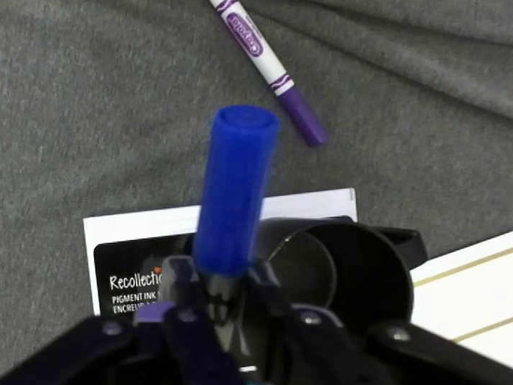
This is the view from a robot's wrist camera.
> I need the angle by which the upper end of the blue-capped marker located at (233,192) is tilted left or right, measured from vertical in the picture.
9° right
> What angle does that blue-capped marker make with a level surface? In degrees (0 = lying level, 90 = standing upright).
28°
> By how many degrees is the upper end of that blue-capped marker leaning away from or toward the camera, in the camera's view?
26° toward the camera
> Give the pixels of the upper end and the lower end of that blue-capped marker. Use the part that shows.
(248,105) and (220,277)
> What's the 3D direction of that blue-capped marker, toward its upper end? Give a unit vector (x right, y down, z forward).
(0.15, -0.89, -0.43)
